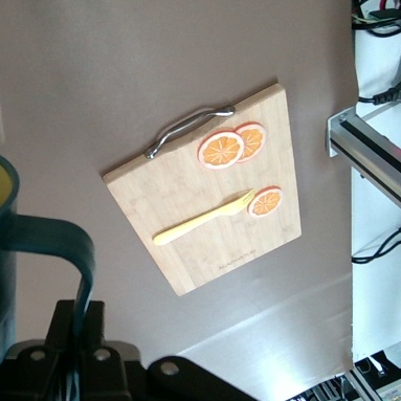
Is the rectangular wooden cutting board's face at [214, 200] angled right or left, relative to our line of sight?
right
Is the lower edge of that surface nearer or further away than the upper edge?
further away
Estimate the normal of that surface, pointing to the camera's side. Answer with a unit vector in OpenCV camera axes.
x=0.42, y=0.67, z=-0.61
